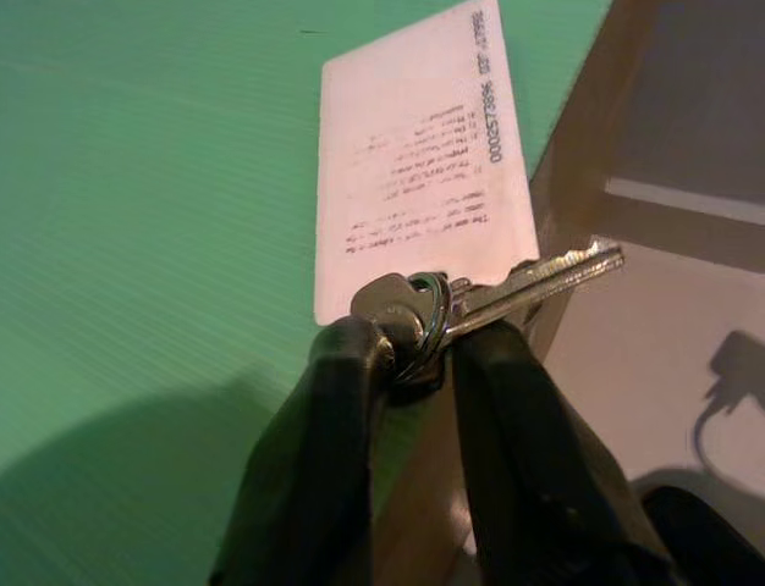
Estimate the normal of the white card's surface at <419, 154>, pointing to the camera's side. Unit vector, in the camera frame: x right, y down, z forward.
(-0.43, -0.37, -0.82)
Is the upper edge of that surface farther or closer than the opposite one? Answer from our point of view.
Farther.
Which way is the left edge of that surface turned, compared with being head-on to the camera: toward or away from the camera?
Away.
